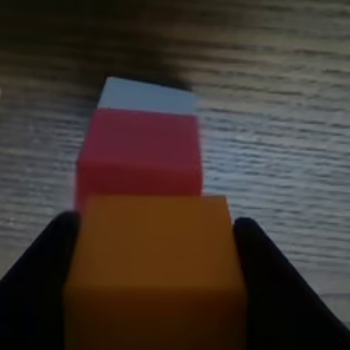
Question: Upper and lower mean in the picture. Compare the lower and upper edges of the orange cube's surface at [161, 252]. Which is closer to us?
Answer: Lower

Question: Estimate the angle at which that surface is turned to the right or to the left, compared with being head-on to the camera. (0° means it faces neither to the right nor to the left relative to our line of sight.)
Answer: 3° right

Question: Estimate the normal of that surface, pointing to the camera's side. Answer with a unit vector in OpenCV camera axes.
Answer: [0.05, -0.80, -0.60]

